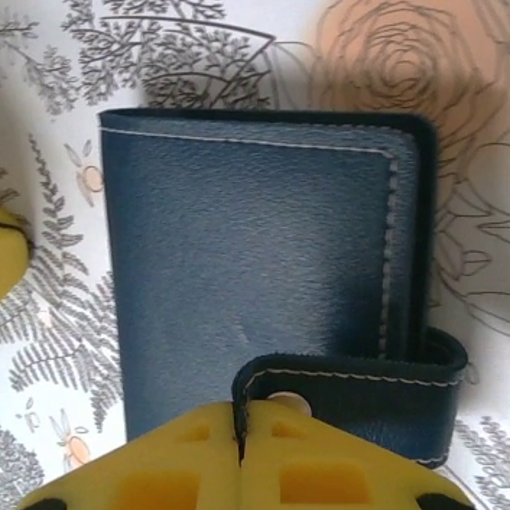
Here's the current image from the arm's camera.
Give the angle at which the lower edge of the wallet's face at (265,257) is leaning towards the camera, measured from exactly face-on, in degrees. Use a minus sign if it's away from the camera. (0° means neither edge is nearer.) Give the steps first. Normal (right, down, forward): x=-0.51, y=0.31, z=-0.80
Result: -21
